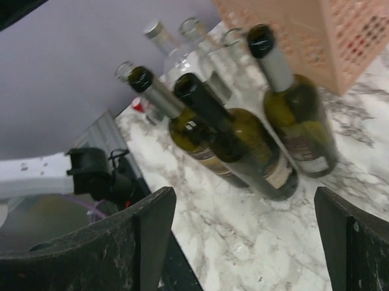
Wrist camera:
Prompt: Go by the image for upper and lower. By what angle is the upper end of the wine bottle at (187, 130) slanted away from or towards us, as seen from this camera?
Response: Towards us by 41°.

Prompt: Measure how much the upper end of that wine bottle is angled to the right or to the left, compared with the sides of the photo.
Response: To the left by 40°.

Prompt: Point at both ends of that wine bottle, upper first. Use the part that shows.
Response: (128, 59) and (239, 193)

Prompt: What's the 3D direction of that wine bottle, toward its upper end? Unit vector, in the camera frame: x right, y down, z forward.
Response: [-0.49, -0.59, -0.64]

